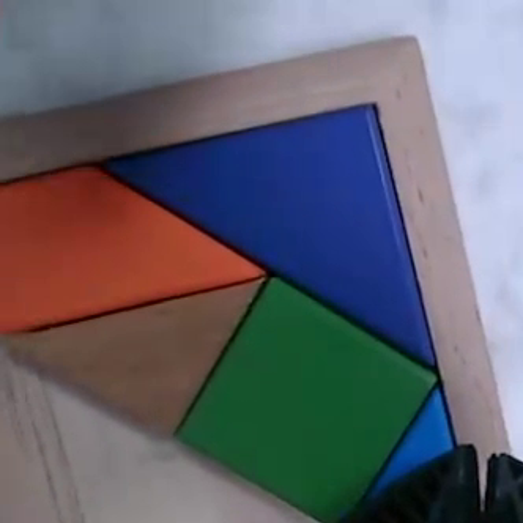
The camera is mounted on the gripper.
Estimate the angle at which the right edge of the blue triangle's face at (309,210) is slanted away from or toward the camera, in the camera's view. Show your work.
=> Normal (right, down, forward): (-0.28, -0.07, -0.96)
Result: Toward the camera by 13°
